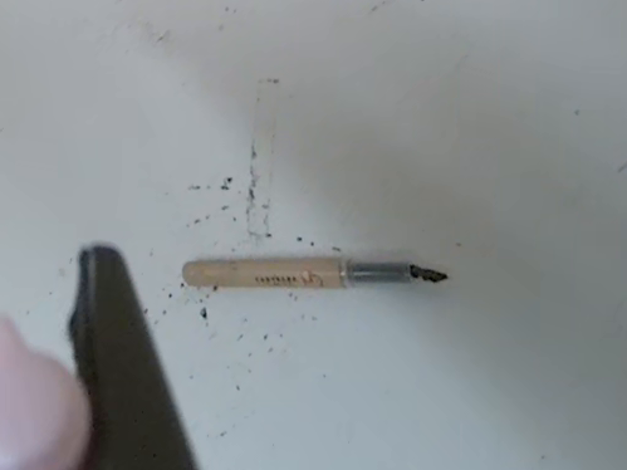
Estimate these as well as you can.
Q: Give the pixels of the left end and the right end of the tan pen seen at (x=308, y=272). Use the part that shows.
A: (x=182, y=273) and (x=445, y=271)
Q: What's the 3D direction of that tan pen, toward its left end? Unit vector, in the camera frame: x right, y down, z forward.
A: [-0.95, 0.09, 0.31]
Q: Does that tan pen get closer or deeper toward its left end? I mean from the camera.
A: deeper
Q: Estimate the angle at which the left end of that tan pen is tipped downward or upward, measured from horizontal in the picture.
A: down by 1°
